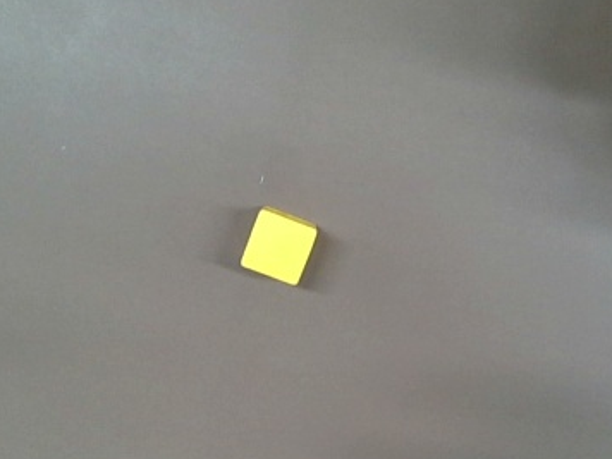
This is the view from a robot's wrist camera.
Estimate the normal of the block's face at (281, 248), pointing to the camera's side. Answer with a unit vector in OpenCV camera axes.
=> [0.00, 0.11, -0.99]
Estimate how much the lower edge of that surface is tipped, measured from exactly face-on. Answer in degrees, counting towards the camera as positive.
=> -8
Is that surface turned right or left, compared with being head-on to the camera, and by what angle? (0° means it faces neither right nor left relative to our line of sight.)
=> left by 2°
